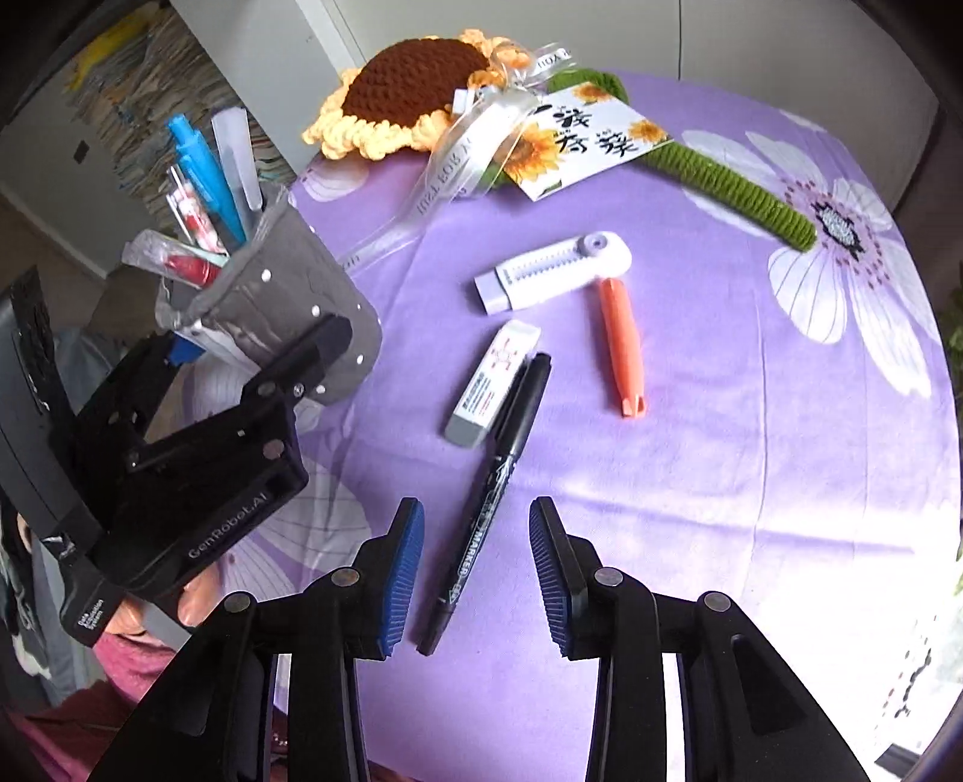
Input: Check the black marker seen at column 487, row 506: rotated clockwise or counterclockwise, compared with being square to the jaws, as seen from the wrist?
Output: Clockwise
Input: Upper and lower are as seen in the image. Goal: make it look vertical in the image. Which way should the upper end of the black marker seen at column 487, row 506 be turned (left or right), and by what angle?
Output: Turn it left by 22°
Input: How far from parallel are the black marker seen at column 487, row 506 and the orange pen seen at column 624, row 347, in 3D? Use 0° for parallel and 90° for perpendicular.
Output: 22°
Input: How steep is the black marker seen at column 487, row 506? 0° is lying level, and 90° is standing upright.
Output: 3°
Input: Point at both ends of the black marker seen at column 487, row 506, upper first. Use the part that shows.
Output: column 544, row 353 and column 425, row 655
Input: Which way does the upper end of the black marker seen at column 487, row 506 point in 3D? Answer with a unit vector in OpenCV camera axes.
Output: x=0.36, y=-0.91, z=0.22
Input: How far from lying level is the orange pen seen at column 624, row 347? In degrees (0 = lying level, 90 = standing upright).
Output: 3°
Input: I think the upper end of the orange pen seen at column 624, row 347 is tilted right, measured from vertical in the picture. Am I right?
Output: No
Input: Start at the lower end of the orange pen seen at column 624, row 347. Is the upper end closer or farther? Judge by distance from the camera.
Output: Farther
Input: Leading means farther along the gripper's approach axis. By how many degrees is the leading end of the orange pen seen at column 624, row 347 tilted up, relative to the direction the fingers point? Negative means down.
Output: 60
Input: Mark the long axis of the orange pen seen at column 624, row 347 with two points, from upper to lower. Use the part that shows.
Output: column 610, row 278 and column 634, row 417
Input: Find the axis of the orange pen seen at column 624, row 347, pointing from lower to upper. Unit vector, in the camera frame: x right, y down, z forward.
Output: x=-0.01, y=-0.95, z=0.32
